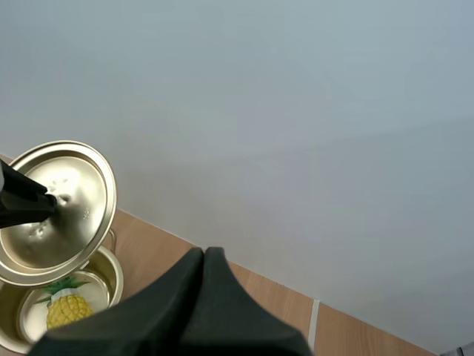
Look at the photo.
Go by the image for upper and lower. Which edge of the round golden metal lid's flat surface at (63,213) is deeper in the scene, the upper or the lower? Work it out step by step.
Normal (right, down, forward): (0.01, -0.29, -0.96)
Result: Upper.

